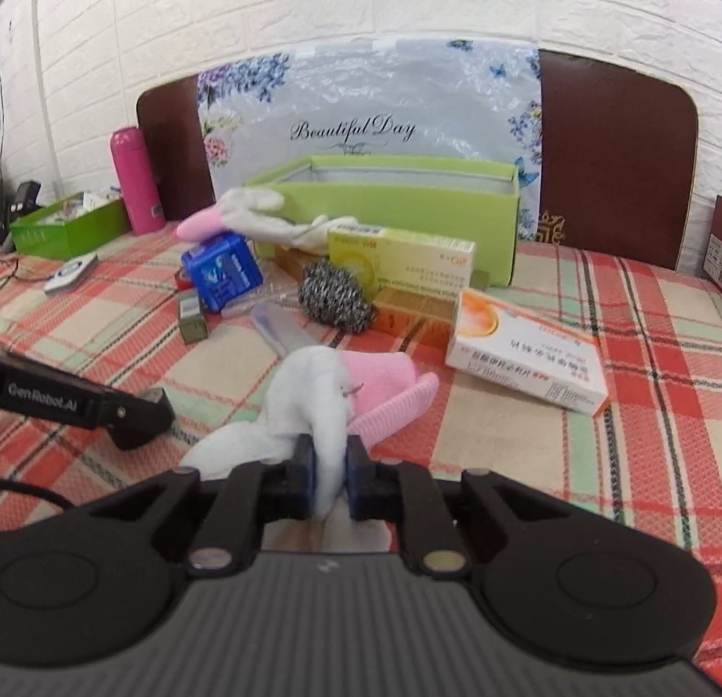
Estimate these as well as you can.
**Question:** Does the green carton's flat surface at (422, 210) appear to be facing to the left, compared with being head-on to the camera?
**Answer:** yep

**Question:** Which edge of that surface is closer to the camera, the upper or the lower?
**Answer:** upper

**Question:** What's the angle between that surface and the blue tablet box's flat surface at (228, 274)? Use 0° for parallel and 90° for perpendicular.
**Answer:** 54°

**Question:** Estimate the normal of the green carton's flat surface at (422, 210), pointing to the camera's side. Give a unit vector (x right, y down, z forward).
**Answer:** (-0.35, 0.58, -0.74)

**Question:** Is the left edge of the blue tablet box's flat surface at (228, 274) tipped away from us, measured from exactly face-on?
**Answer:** nope

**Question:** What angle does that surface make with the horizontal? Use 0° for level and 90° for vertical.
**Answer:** 81°

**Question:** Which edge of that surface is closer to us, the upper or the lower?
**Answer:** upper

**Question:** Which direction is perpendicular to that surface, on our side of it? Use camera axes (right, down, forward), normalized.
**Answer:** (0.53, 0.37, -0.77)

